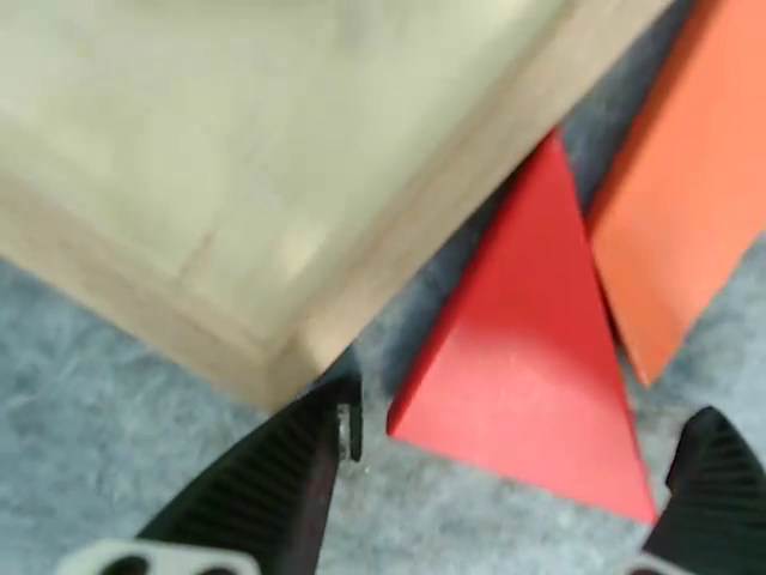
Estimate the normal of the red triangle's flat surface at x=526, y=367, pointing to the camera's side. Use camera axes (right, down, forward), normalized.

x=-0.05, y=0.46, z=-0.89

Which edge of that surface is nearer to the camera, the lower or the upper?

the upper edge

